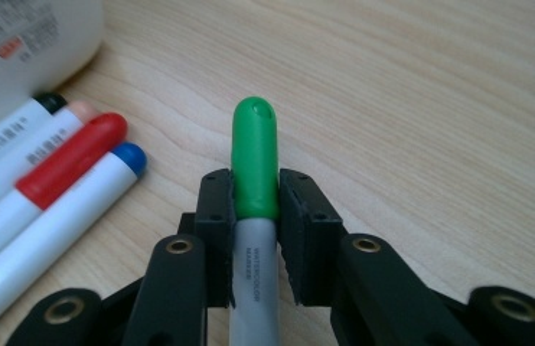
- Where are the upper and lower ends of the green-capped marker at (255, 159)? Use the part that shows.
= (253, 97) and (256, 220)
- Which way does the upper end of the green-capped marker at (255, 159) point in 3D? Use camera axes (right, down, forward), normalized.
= (-0.04, -0.89, 0.45)
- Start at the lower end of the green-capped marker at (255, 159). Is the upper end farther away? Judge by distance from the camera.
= yes
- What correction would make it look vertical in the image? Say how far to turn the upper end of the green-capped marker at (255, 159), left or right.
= turn it right by 2°
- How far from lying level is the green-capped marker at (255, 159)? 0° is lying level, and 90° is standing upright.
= 1°
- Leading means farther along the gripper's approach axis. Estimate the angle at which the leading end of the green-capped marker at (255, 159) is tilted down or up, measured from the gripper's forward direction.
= up by 45°
